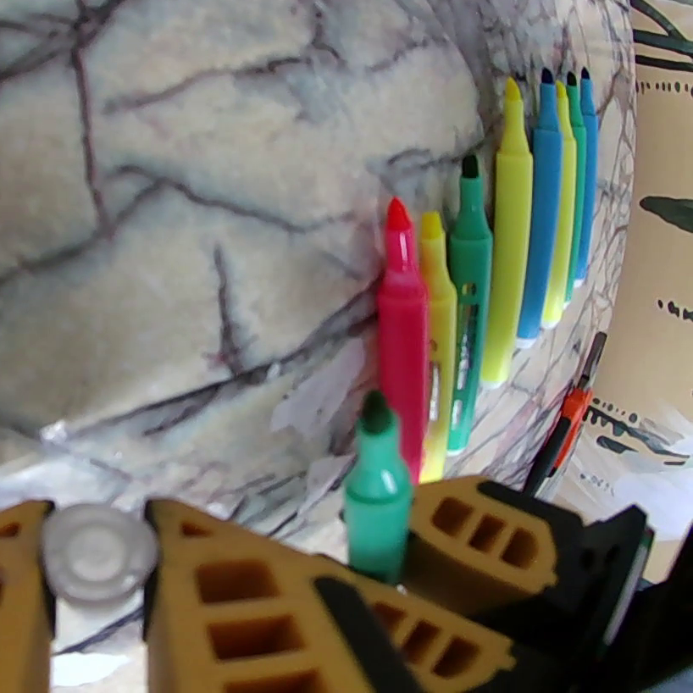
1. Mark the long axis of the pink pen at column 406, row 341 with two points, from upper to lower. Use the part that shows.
column 391, row 199 and column 406, row 483
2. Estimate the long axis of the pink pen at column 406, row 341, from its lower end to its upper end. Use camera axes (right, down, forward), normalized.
[-0.12, -0.86, -0.49]
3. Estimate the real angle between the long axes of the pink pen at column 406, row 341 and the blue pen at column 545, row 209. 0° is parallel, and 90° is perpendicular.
11°
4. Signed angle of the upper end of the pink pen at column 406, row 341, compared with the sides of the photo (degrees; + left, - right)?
3
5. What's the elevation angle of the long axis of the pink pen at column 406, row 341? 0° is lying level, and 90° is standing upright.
8°
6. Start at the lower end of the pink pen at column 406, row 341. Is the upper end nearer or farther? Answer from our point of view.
nearer
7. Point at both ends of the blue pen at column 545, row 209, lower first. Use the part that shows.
column 524, row 348 and column 546, row 68
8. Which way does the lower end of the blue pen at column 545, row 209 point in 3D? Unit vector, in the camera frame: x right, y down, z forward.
[-0.07, 0.89, 0.44]
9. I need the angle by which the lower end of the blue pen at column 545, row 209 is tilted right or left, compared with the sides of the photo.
left by 5°
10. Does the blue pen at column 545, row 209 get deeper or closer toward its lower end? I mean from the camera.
deeper
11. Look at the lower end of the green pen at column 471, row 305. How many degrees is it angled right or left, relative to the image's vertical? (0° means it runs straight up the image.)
left by 2°
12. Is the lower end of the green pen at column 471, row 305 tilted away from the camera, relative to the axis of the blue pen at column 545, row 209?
yes
